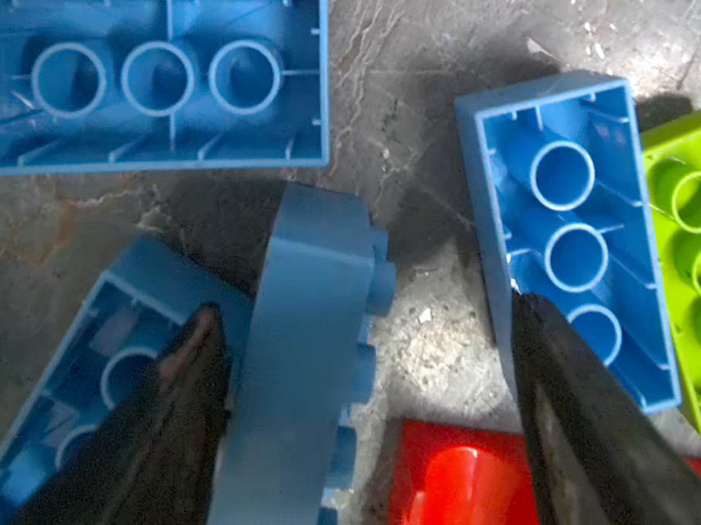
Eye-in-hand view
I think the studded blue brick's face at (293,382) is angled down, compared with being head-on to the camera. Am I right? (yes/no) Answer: yes
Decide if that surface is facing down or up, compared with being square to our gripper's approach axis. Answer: up
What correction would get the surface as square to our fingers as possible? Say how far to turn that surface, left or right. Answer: turn it left by 6 deg
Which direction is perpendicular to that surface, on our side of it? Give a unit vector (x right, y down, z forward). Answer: x=0.05, y=0.42, z=-0.91
